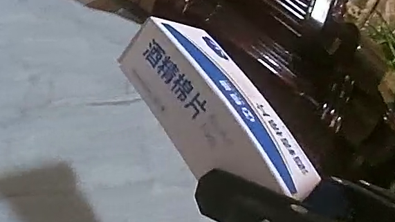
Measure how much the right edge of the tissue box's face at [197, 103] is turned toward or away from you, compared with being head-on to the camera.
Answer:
21° toward me.
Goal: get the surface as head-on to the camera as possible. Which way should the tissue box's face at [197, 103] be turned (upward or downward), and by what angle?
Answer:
Turn it 5° downward.
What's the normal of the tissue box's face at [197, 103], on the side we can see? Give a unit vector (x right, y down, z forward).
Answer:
(-0.35, -0.07, -0.93)
